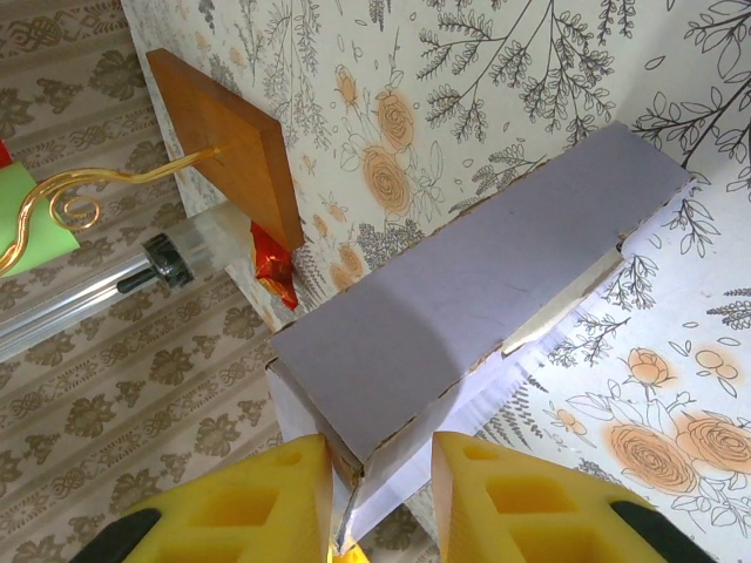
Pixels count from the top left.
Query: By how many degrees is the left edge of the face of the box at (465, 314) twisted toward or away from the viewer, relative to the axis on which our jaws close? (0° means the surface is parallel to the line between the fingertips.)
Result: 6 degrees toward
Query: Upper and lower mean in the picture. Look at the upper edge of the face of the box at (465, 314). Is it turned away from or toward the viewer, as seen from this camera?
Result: away
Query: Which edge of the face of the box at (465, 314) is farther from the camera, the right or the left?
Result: right
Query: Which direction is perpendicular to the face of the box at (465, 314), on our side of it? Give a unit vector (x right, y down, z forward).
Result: [0.09, -0.54, -0.84]
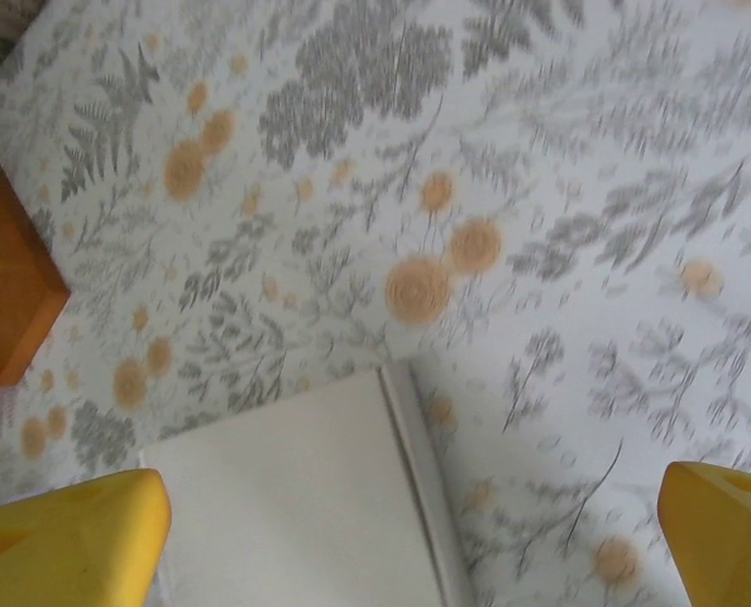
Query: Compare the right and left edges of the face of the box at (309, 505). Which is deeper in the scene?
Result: left
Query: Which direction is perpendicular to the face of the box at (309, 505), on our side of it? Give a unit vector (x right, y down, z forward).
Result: [-0.50, -0.03, -0.87]
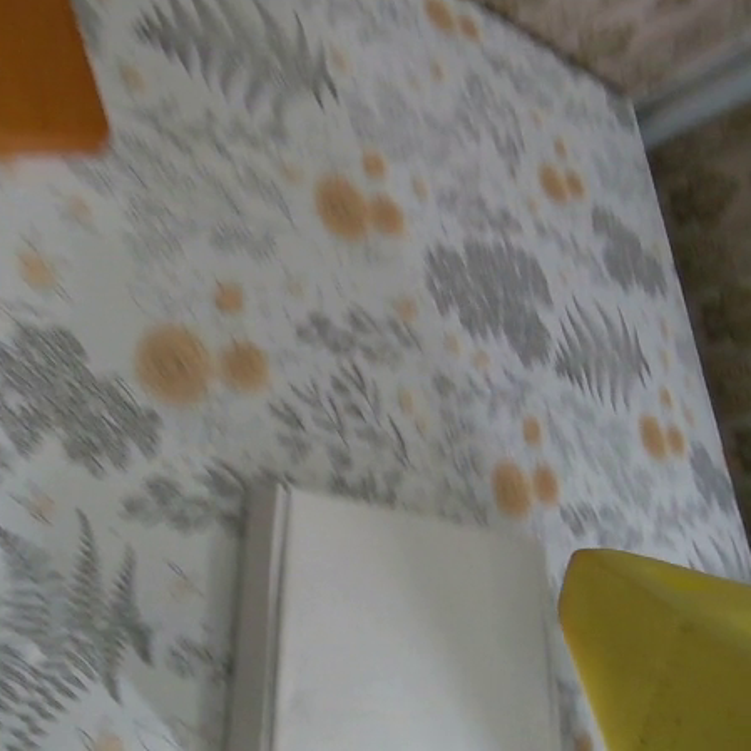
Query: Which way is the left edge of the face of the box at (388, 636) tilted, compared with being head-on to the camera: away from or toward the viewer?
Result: toward
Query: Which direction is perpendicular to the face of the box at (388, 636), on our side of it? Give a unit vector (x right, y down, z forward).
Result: [0.70, -0.23, -0.67]
